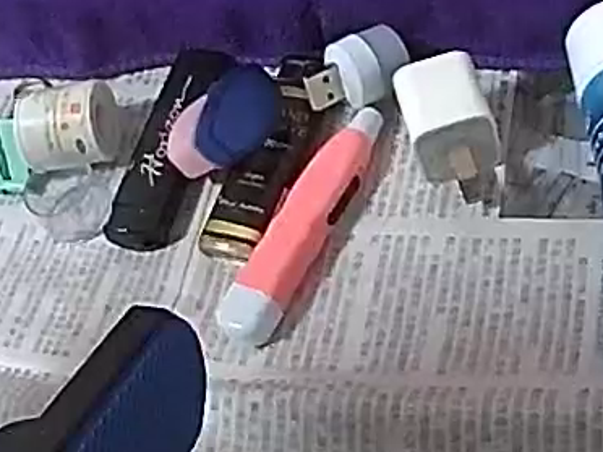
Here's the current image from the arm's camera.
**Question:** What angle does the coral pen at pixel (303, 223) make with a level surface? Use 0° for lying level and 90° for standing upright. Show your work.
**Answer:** Ends: upper (373, 107); lower (234, 341)
Axis, lower to upper (right, down, forward): [0.48, -0.79, 0.38]
Up: [-0.28, -0.53, -0.80]
Result: 2 deg

